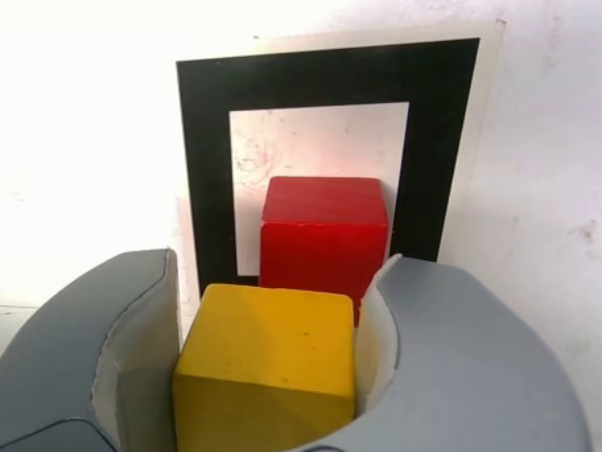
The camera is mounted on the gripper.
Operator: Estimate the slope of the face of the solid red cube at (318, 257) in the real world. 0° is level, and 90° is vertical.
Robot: 1°
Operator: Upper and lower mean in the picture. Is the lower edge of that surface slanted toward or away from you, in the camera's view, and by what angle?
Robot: 29° away
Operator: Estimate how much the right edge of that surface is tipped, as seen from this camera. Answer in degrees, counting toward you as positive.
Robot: 0
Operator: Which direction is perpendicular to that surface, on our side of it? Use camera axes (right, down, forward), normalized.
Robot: [-0.03, 0.43, -0.90]
